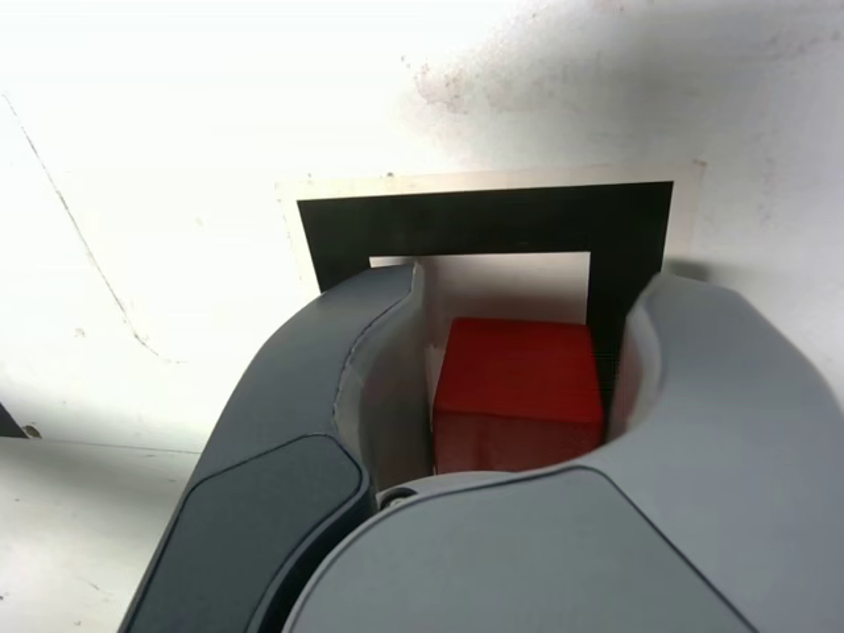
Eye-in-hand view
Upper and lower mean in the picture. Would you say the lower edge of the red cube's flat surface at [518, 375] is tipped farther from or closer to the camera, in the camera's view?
Closer.
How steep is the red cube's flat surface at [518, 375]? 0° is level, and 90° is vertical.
88 deg.
